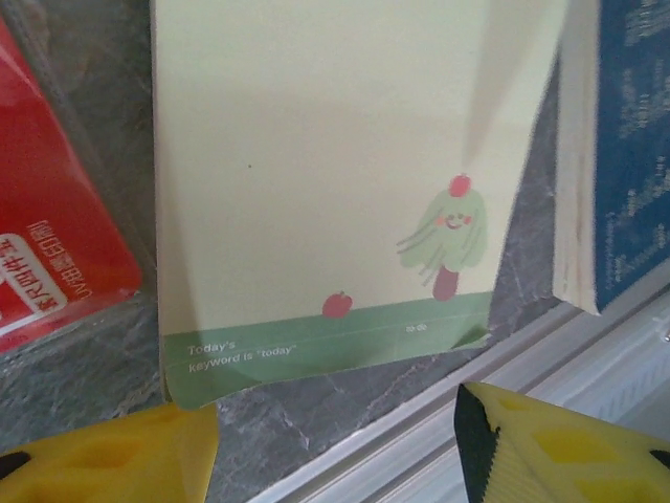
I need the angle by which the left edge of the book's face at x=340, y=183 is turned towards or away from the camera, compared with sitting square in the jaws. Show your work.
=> Normal (right, down, forward): (0.46, 0.36, -0.81)
Line between the fingertips: (1.00, -0.02, -0.01)
Result: 28 deg towards
